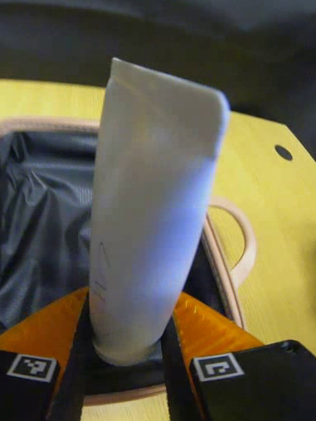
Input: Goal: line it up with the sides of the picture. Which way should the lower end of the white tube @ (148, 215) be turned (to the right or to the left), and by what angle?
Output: turn it 10° right
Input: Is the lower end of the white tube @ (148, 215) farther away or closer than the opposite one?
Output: farther away
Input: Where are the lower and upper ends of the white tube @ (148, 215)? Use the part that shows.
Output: (118, 365) and (171, 63)
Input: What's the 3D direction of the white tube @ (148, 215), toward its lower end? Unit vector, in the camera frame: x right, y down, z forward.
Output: [-0.14, 0.88, 0.46]
